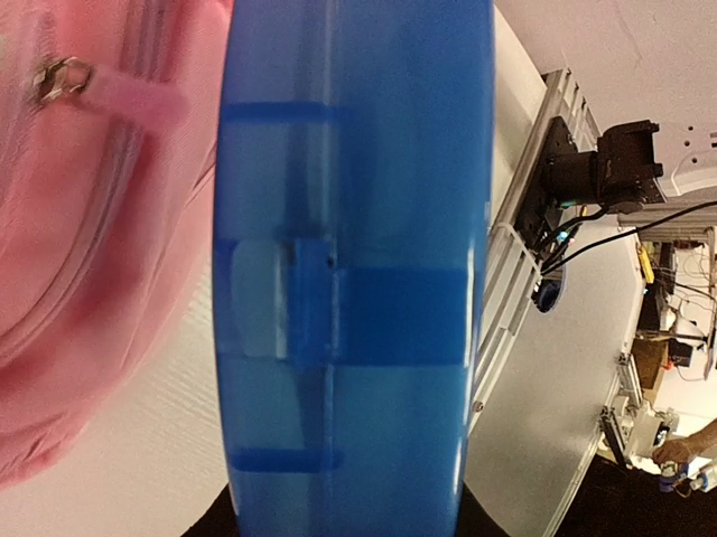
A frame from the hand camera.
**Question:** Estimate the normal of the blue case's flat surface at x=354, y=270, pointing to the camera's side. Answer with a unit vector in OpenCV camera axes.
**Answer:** (0.03, 0.05, -1.00)

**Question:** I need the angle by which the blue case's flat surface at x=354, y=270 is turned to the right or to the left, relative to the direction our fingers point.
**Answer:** 1 degree right.

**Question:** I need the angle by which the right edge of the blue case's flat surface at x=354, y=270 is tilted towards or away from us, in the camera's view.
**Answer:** 1 degree away.

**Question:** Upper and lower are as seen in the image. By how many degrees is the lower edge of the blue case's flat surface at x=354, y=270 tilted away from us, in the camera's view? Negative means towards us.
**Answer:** 3

